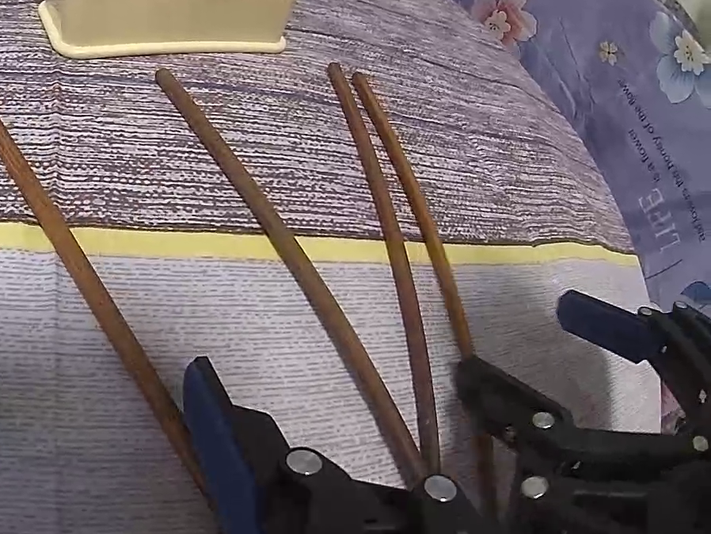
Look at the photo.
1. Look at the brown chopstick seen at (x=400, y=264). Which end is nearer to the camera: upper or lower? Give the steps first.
Ends: upper (x=331, y=63); lower (x=430, y=473)
Axis, lower to upper (right, down, forward): [-0.18, -0.83, 0.52]
Result: The lower end
